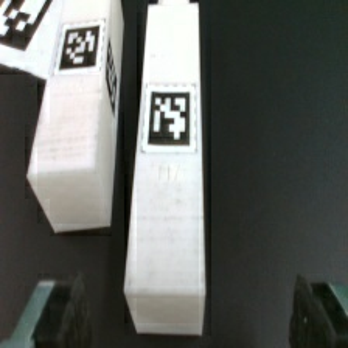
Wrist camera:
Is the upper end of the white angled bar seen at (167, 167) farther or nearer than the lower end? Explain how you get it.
Ends: upper (172, 0); lower (162, 334)
Axis, lower to upper (right, down, forward): x=0.03, y=-0.81, z=0.59
Result: Farther
